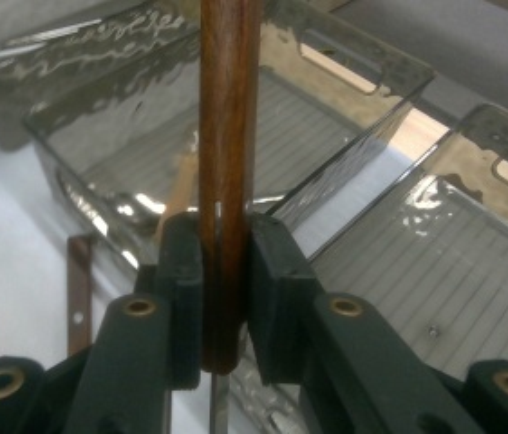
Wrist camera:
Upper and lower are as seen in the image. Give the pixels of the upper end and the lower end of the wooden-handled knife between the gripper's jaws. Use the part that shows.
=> column 230, row 0 and column 221, row 373
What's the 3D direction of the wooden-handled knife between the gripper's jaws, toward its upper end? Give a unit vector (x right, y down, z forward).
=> (0.04, -0.97, -0.24)
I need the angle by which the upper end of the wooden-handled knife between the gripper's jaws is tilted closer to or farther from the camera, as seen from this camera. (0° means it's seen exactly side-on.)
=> 13 degrees closer
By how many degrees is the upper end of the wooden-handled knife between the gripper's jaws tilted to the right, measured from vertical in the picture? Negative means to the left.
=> 1
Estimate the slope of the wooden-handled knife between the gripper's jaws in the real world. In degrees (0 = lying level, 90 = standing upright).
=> 48 degrees
